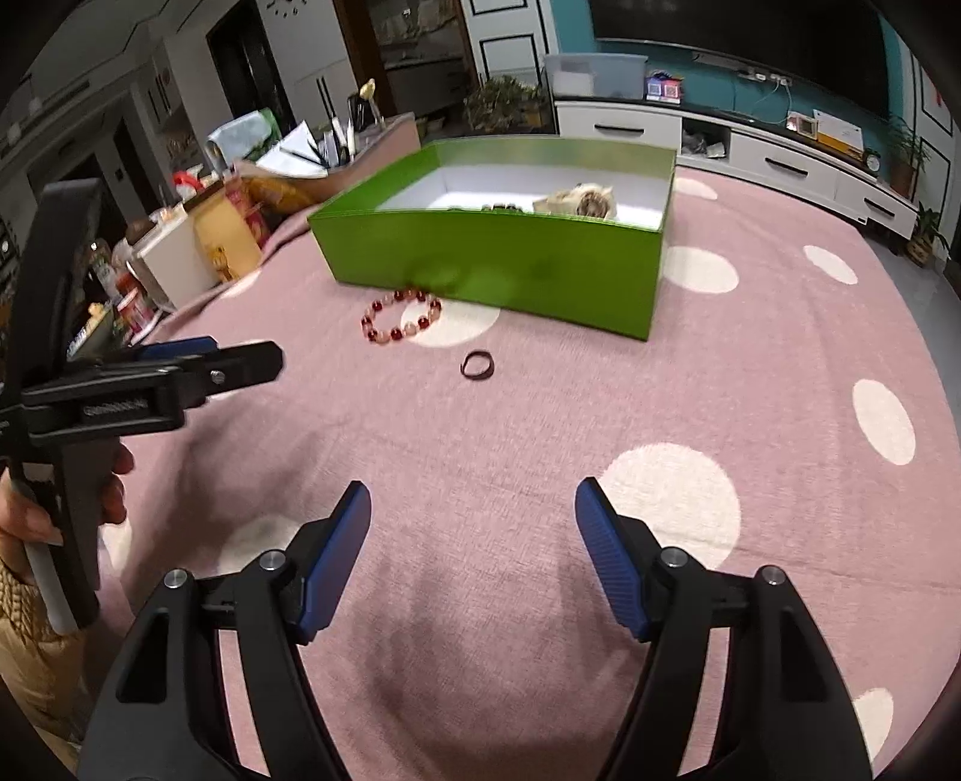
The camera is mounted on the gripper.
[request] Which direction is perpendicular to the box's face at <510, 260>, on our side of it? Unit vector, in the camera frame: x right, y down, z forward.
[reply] x=-0.46, y=0.74, z=-0.49
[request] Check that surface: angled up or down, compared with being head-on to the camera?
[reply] down
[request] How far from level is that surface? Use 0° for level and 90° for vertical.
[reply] 89°
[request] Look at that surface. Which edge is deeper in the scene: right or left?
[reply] the left edge
